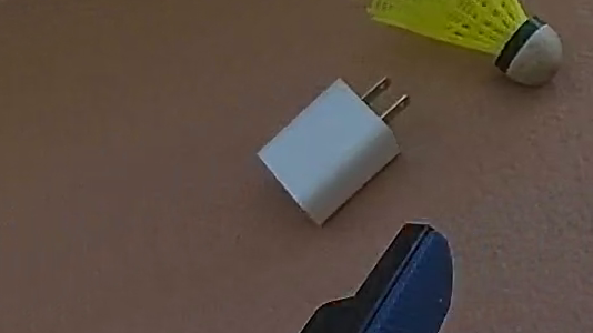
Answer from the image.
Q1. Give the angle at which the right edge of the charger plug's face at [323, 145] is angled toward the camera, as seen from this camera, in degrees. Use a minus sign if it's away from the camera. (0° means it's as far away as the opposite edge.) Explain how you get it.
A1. Normal (right, down, forward): (-0.33, -0.39, -0.86)
Result: 19

